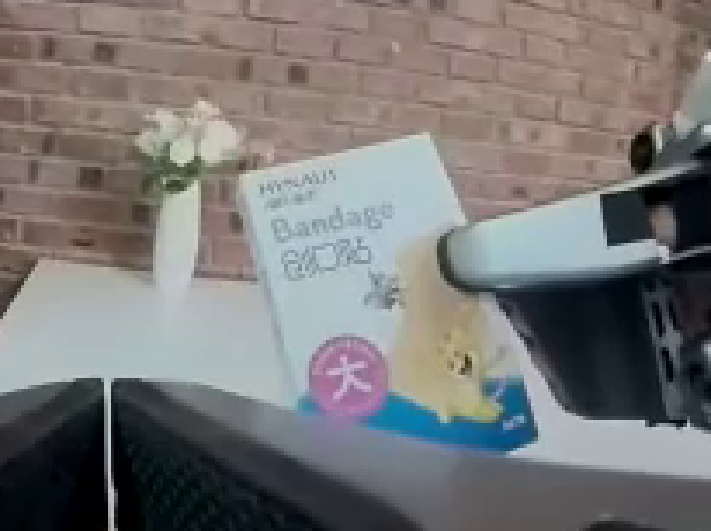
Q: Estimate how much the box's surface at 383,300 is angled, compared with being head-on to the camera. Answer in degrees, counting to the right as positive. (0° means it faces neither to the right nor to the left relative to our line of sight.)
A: 19
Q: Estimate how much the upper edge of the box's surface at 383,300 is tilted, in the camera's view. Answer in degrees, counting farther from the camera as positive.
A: 10
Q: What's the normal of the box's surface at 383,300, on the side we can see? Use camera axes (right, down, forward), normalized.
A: x=0.28, y=-0.22, z=-0.94
